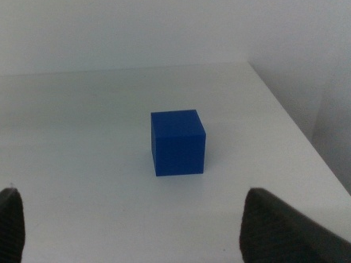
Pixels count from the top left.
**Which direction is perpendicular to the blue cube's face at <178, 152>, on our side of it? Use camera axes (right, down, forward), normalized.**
x=0.17, y=0.55, z=-0.82

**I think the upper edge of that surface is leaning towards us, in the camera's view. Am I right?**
Yep

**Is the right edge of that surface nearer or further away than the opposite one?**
Further away

